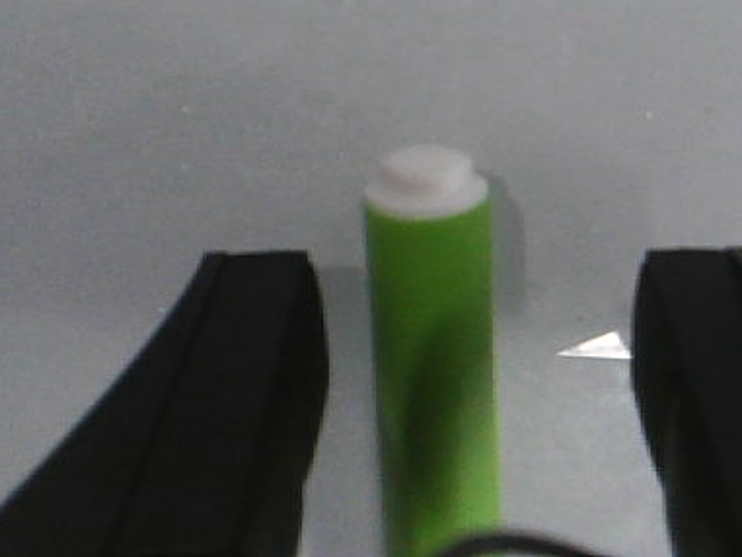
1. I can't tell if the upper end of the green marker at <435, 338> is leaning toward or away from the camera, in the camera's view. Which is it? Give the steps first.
Ends: upper <423, 146>; lower <447, 554>
Axis, lower to upper (right, down, forward): x=-0.08, y=-0.91, z=-0.40
Result: Toward
